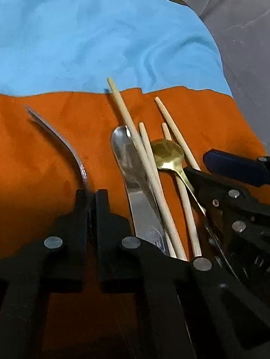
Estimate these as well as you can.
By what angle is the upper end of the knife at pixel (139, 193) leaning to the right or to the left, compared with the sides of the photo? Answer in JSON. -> {"direction": "left", "degrees": 18}
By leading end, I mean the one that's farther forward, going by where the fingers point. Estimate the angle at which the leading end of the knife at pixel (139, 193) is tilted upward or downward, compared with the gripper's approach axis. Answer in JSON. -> {"direction": "up", "degrees": 42}
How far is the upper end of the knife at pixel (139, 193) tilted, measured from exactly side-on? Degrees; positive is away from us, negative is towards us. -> 16
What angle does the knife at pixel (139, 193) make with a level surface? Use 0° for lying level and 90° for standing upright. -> 6°
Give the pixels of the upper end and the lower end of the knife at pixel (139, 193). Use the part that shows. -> (116, 127) and (159, 258)
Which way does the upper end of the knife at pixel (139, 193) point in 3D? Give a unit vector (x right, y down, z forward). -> x=-0.31, y=-0.90, z=0.31
